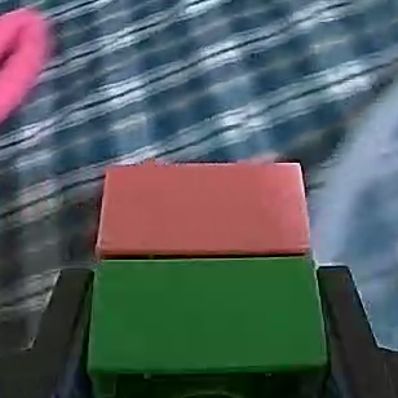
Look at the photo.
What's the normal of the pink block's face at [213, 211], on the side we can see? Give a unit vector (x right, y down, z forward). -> x=-0.04, y=-0.65, z=-0.76
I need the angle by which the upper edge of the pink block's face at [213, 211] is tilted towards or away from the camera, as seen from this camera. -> 39 degrees away
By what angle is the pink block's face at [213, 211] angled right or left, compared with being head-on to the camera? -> 2 degrees left
